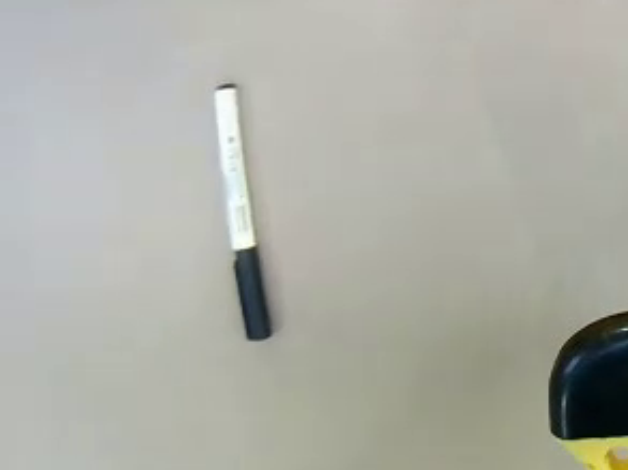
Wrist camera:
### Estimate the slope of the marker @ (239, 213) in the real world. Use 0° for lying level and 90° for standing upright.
3°

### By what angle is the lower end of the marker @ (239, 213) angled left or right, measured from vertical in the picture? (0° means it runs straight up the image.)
8° right

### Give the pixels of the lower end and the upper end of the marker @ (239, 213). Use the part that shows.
(261, 340) and (224, 85)

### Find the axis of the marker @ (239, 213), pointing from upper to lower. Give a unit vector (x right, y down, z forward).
(0.17, 0.98, 0.02)

